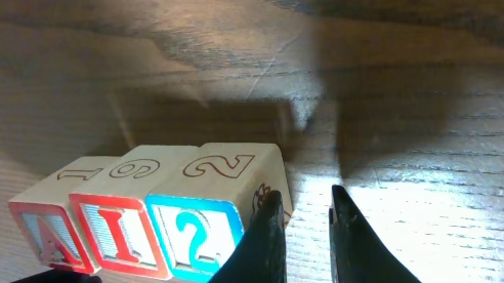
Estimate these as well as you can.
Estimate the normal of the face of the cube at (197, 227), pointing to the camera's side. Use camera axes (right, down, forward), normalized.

(-0.39, 0.44, -0.81)

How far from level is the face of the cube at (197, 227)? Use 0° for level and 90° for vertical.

2°

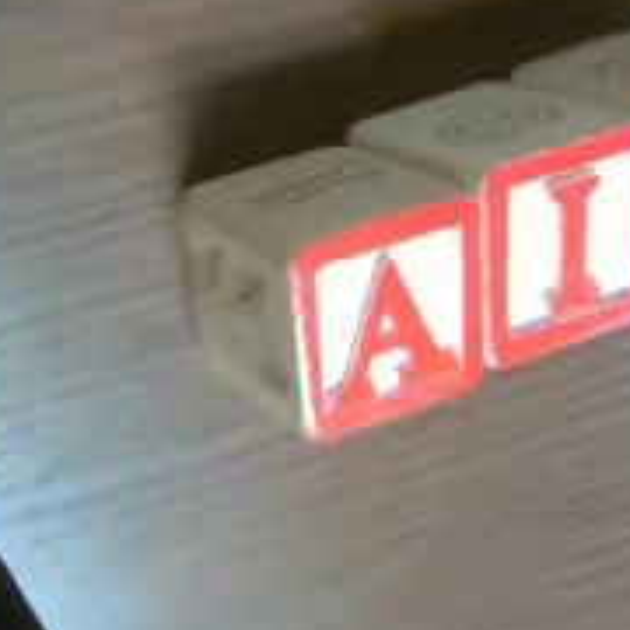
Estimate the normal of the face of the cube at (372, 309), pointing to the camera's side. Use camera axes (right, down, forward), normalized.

(0.56, 0.33, -0.76)

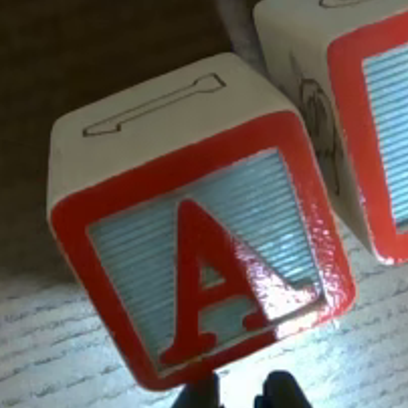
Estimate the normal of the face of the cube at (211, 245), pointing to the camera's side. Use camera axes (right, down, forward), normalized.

(0.17, 0.39, -0.90)

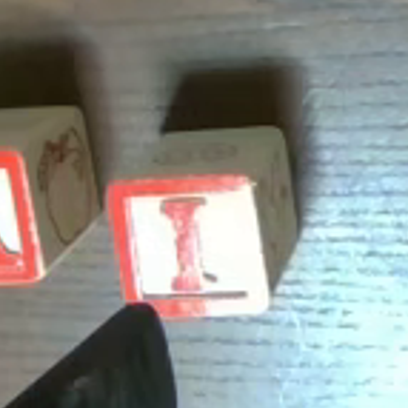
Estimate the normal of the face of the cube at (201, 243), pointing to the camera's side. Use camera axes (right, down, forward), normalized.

(-0.30, 0.36, -0.88)

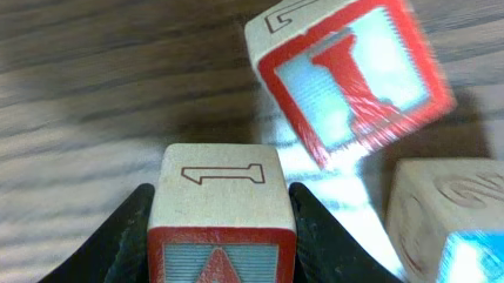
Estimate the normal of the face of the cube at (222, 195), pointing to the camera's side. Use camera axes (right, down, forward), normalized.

(0.07, -0.86, -0.51)

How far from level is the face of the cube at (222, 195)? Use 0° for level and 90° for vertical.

89°

